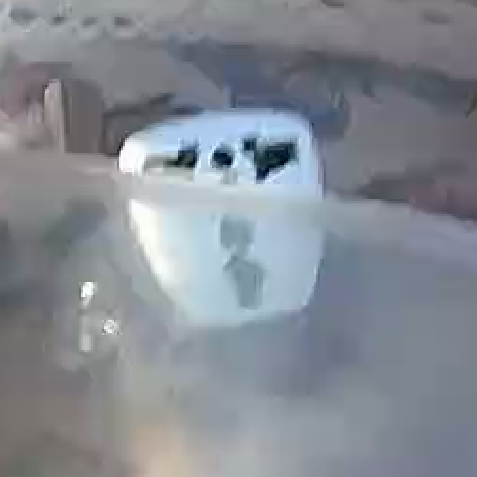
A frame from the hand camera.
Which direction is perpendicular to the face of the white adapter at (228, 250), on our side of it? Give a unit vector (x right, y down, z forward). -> x=-0.26, y=0.58, z=-0.77
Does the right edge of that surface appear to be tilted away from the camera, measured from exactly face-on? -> no
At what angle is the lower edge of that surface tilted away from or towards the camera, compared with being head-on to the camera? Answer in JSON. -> {"direction": "away", "degrees": 38}
